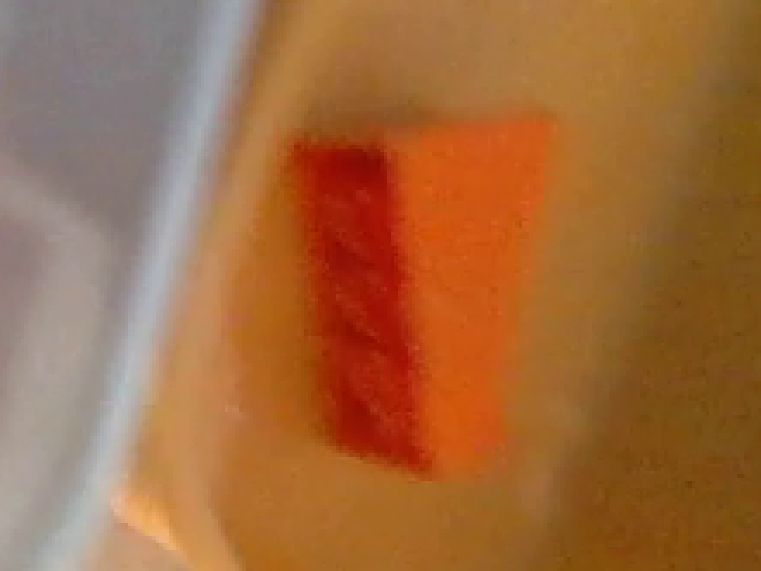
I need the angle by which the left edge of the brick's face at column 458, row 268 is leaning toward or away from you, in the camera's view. toward me by 42°
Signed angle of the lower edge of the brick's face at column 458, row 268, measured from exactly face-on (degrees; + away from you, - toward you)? 6
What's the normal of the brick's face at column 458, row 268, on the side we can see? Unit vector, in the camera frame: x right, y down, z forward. x=0.63, y=0.09, z=-0.77
